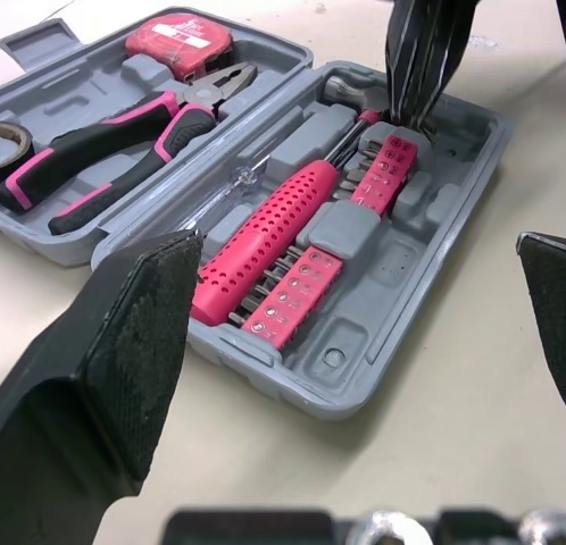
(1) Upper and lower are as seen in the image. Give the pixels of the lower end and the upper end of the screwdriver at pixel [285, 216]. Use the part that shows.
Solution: [194, 319] and [376, 112]
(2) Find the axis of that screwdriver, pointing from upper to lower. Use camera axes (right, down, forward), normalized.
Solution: [-0.50, 0.66, -0.56]
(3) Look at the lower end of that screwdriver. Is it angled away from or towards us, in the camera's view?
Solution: Towards us
